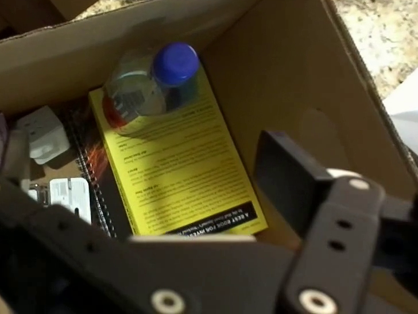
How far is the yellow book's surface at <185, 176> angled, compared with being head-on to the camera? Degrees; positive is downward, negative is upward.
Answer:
-3
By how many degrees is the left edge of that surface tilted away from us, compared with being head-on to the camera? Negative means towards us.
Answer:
-18
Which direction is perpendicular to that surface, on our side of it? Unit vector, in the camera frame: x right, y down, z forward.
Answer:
x=0.36, y=-0.09, z=-0.93
